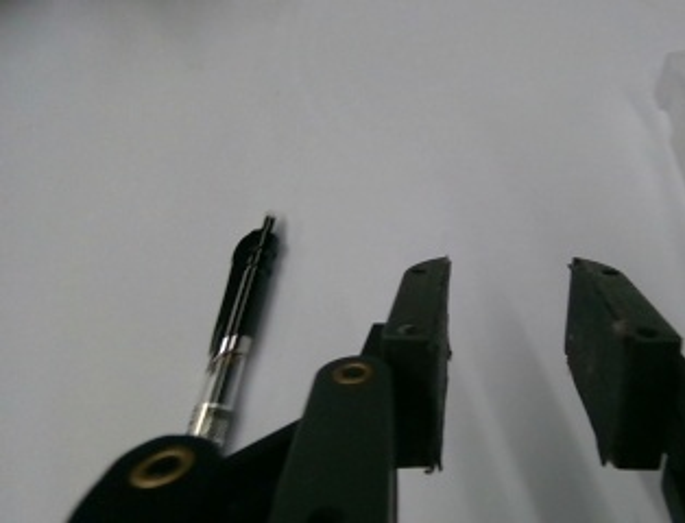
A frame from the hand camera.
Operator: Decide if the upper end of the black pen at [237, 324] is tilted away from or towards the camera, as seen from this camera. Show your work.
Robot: Ends: upper [265, 214]; lower [207, 444]
Axis, lower to upper (right, down, forward): (0.14, -0.89, 0.43)
Result: away
